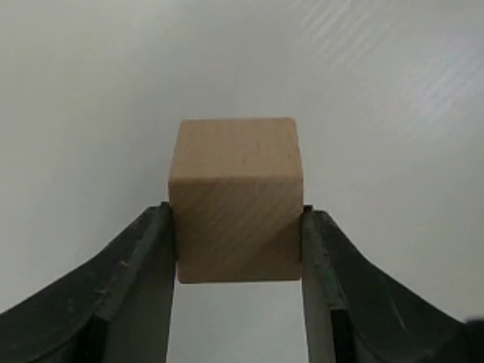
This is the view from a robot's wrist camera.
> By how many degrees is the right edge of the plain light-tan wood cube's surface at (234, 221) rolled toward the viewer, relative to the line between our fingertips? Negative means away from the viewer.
4
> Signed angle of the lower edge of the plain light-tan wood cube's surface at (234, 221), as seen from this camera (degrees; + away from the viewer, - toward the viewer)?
30
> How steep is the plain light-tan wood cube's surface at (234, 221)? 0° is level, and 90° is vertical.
12°
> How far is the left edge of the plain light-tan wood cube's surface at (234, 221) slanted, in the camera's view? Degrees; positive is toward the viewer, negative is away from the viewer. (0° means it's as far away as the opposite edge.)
-7
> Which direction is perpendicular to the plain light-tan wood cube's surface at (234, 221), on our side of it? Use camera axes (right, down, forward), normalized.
[-0.10, 0.44, -0.89]
